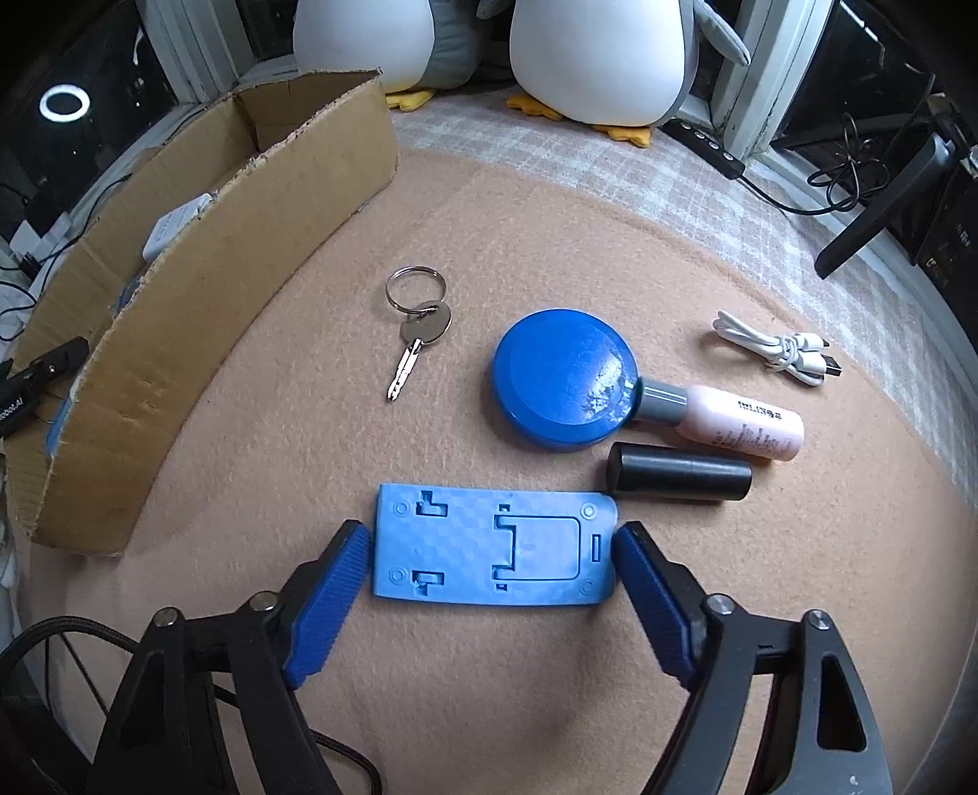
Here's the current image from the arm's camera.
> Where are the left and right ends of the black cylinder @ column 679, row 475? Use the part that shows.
column 607, row 464 and column 751, row 485
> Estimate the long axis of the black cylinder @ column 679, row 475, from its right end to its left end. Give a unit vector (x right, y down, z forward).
[-0.99, -0.16, 0.04]
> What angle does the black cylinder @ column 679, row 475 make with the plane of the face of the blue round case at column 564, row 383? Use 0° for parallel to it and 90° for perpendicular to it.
2 degrees
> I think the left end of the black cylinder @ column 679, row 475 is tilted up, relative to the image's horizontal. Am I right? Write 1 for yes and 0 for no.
1
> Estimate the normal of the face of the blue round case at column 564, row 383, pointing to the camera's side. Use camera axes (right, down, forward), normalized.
[-0.02, -0.35, -0.94]
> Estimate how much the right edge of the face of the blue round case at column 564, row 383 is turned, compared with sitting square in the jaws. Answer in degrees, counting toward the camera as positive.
1
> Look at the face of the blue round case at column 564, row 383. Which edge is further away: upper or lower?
the upper edge
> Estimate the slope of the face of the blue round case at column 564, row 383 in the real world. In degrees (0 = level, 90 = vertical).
1 degree
